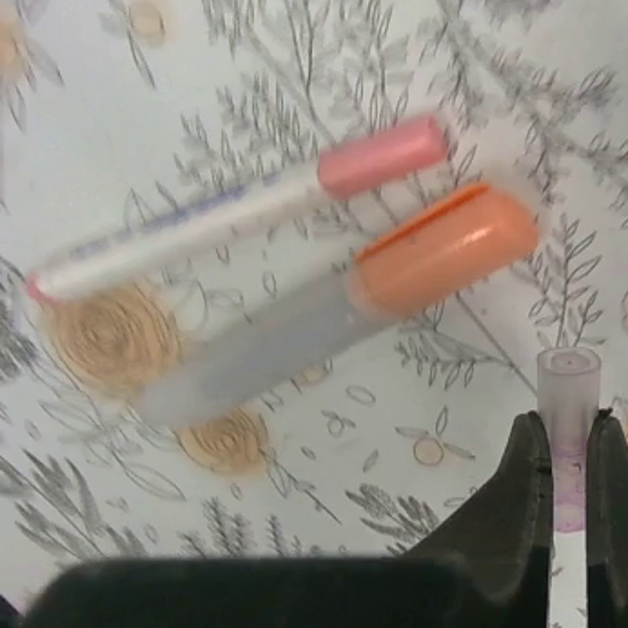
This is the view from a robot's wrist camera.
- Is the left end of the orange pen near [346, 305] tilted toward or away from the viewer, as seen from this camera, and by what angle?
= 32° away from the viewer
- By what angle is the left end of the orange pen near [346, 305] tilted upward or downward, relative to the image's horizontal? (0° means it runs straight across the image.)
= 30° downward
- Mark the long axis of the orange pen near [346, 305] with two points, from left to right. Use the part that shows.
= [145, 423] and [524, 202]
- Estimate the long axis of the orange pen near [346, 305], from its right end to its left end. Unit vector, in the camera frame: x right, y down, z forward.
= x=-0.72, y=0.45, z=0.52
